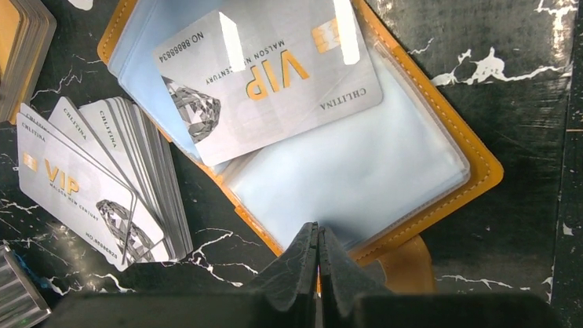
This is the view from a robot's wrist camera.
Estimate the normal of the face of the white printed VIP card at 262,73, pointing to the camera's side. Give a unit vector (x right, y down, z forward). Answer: x=-0.39, y=0.29, z=-0.87
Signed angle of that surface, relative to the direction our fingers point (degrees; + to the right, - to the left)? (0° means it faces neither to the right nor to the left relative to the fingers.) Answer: -21
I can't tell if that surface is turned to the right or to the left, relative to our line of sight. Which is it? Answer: left
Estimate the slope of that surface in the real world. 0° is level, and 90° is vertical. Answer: 4°
